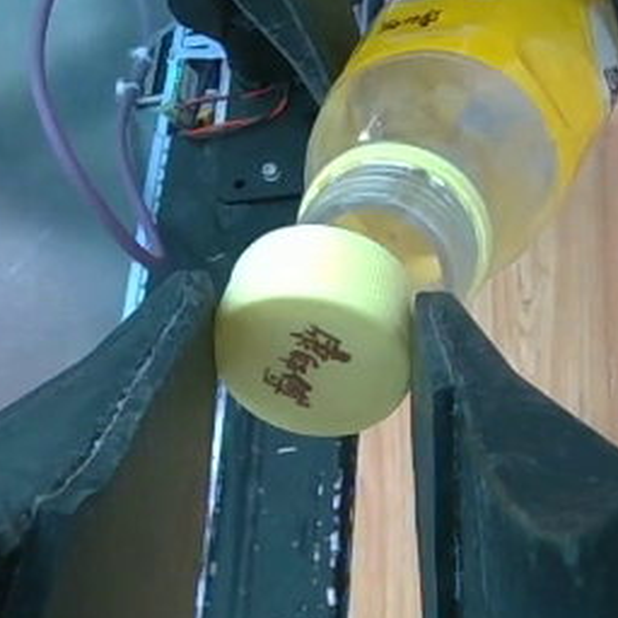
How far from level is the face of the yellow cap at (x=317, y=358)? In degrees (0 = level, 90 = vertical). 61 degrees.
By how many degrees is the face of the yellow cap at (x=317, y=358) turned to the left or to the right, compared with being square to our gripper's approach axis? 9 degrees to the left.
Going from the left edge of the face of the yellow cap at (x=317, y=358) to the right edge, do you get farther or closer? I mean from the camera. Closer.
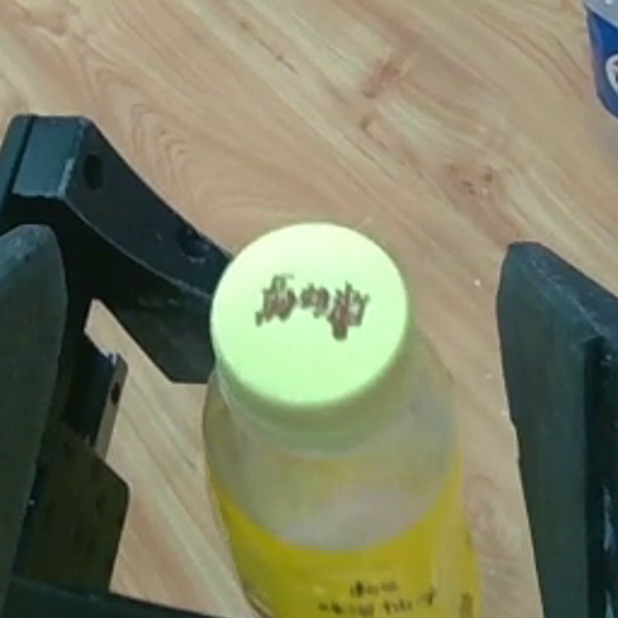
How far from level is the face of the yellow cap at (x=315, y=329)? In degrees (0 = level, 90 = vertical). 8 degrees.
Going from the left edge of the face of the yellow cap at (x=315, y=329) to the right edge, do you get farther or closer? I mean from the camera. Closer.
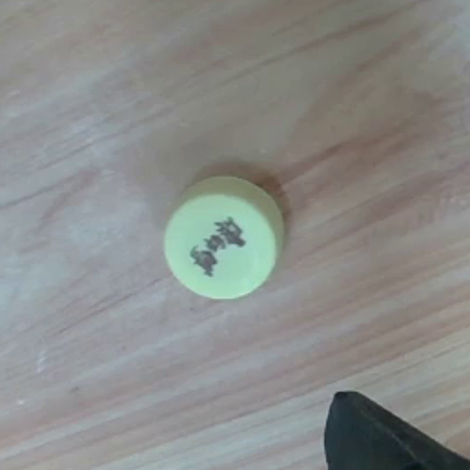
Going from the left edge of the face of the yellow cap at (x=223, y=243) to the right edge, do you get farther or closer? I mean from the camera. Closer.
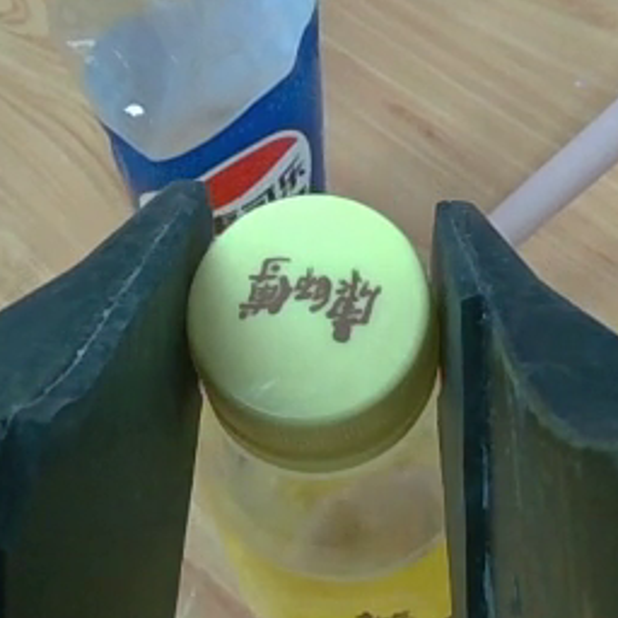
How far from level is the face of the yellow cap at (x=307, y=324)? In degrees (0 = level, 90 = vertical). 3 degrees.
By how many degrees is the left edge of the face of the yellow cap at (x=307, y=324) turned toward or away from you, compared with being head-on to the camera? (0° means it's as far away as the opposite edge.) 4 degrees away from me.
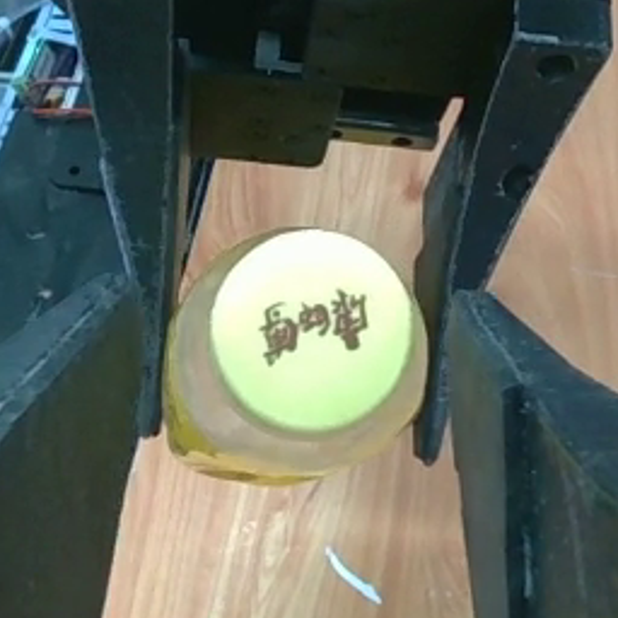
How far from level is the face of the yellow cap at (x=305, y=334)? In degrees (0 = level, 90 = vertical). 22 degrees.
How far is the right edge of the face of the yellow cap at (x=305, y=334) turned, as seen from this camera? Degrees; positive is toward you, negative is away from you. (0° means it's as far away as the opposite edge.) -1
